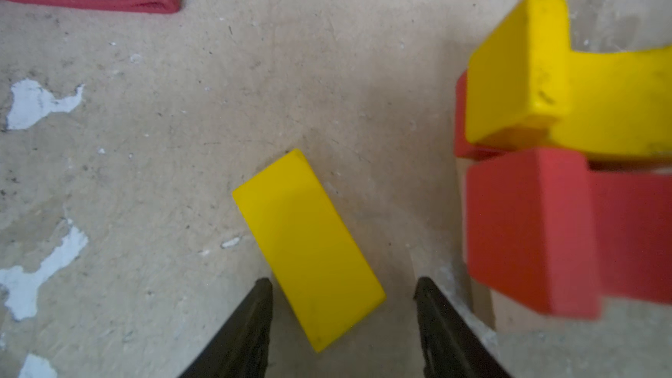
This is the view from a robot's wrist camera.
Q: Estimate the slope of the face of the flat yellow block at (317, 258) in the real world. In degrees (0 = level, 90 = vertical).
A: 2°.
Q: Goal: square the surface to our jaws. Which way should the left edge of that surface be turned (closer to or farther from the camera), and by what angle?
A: Turn it 2° farther from the camera.
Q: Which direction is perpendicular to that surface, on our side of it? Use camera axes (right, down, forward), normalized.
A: [0.01, -0.07, -1.00]
